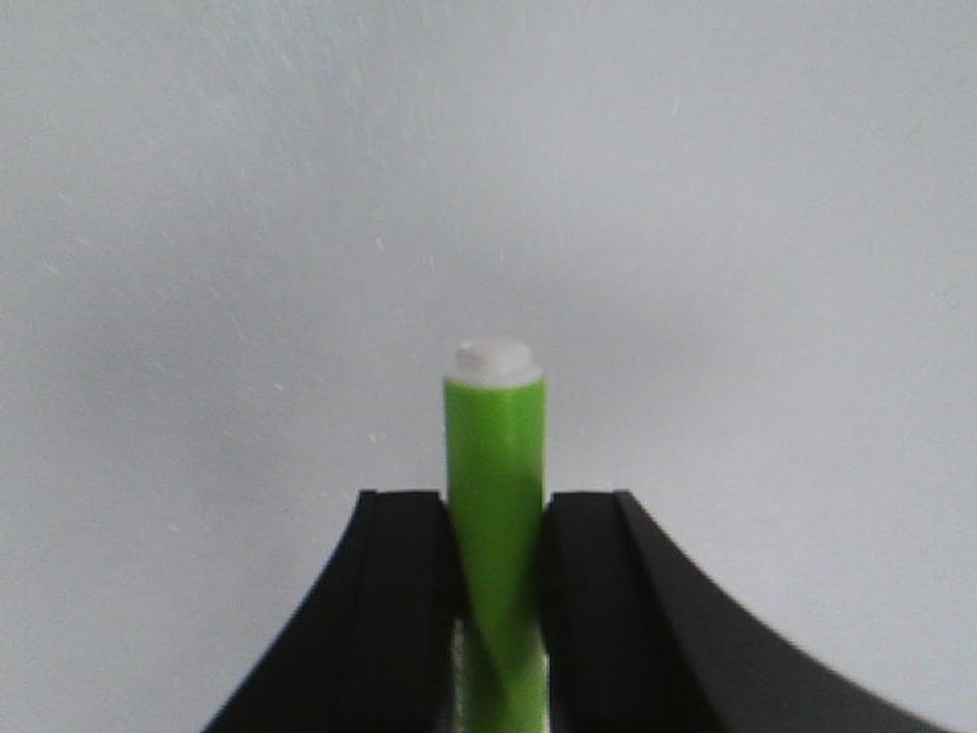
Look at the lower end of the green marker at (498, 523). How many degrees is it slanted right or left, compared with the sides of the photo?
2 degrees right
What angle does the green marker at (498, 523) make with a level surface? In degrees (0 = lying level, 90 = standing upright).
13 degrees
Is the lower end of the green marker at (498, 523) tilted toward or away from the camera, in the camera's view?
away
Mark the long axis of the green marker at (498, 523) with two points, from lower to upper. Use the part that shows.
(505, 732) and (491, 339)
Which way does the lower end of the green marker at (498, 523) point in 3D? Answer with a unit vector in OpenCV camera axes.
(0.04, 0.96, 0.27)
